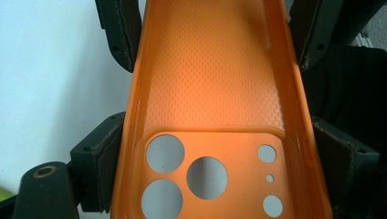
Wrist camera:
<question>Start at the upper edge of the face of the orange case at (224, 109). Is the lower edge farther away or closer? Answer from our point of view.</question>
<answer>closer</answer>
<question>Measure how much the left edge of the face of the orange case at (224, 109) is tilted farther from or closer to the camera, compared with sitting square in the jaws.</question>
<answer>1 degree closer</answer>
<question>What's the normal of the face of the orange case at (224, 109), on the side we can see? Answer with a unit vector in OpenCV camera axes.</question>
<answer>(0.01, -0.35, -0.94)</answer>
